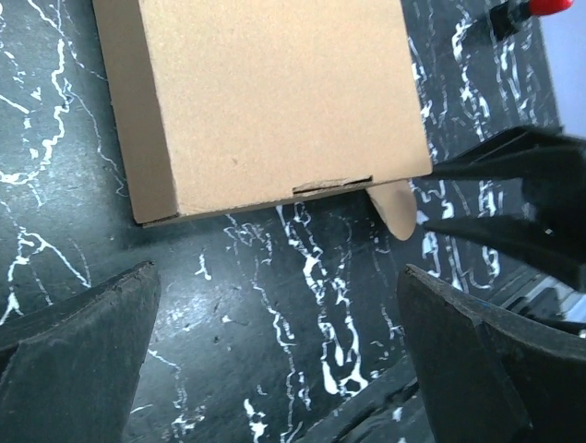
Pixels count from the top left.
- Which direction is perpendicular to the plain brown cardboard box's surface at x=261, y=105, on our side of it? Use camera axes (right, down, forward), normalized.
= (0.60, -0.09, -0.79)
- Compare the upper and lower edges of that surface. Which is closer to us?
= Lower
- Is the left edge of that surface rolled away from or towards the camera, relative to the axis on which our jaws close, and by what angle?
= Towards by 36 deg
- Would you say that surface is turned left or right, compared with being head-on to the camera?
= Right
